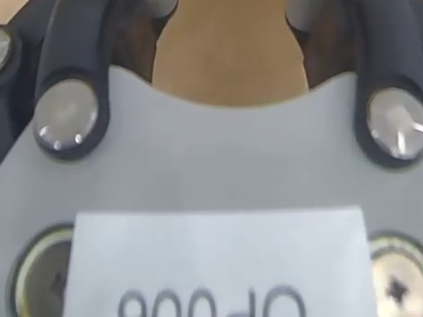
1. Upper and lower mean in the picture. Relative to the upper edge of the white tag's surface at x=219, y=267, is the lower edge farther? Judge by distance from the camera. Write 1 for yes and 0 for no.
0
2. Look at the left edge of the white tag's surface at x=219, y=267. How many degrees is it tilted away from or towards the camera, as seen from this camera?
2° away from the camera
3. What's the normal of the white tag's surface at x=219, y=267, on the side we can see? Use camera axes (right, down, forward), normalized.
(-0.05, -0.31, -0.95)
